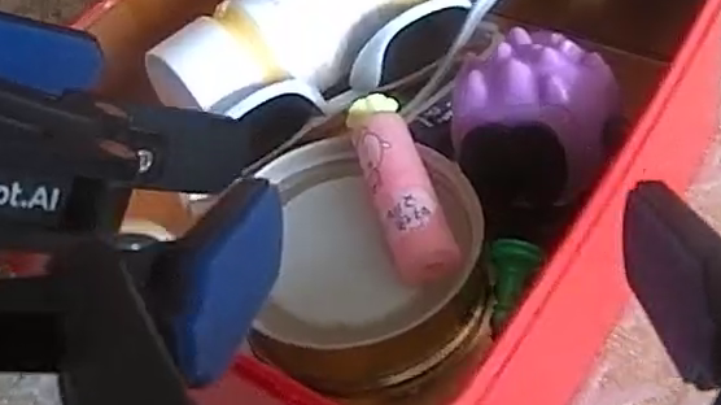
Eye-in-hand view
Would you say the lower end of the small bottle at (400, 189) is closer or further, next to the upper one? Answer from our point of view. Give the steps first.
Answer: Ends: lower (435, 279); upper (365, 97)
Axis, upper to lower (right, down, forward): (0.26, 0.77, -0.58)
Result: closer
